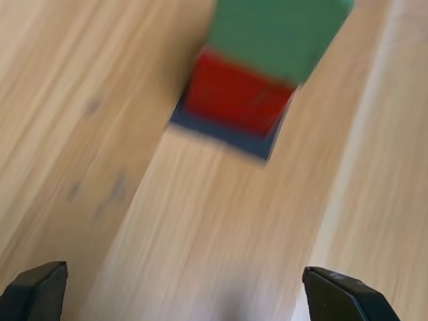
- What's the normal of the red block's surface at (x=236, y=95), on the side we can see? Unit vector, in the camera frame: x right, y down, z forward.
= x=-0.27, y=0.81, z=-0.52
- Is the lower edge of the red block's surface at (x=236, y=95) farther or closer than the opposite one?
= Farther
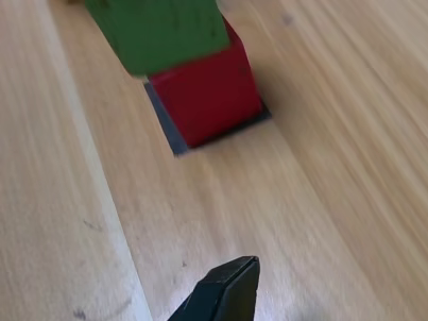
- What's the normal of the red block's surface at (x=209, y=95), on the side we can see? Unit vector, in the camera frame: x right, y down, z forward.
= x=0.36, y=0.65, z=-0.68
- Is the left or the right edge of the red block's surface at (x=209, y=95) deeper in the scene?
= The right edge
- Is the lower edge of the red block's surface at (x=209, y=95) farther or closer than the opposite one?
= Farther
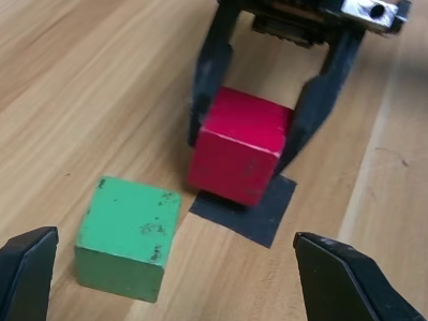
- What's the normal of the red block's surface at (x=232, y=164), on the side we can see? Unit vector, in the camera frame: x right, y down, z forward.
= x=-0.31, y=0.61, z=-0.72
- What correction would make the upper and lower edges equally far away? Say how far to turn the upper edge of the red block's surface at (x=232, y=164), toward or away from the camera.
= Turn it away from the camera by 40 degrees
